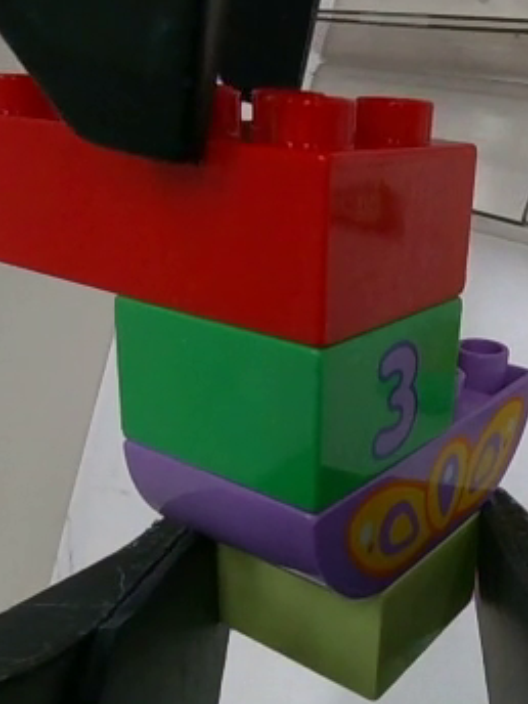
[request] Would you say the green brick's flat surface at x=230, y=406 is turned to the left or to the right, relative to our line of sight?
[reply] left
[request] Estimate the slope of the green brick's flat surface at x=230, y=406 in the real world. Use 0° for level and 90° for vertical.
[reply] 27 degrees
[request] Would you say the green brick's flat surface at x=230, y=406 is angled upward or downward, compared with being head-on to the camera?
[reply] down
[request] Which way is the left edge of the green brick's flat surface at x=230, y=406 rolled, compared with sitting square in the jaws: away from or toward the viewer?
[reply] away
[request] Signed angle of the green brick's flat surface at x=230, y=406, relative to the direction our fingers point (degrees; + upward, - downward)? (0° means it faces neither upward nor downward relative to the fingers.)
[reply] 25
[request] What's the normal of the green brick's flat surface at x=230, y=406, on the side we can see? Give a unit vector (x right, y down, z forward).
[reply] (-0.62, 0.32, -0.71)
